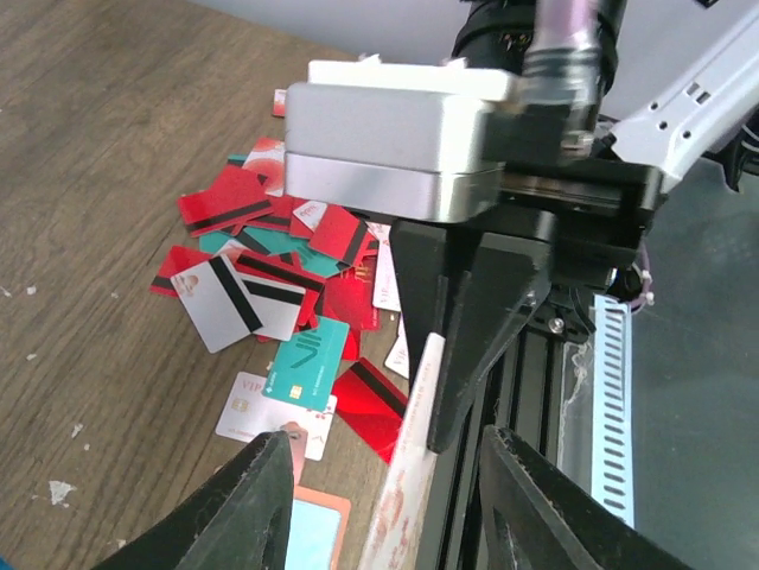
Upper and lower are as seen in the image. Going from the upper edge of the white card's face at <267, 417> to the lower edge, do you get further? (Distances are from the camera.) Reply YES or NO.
NO

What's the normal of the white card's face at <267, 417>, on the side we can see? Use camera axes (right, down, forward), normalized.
[0.16, -0.53, -0.83]

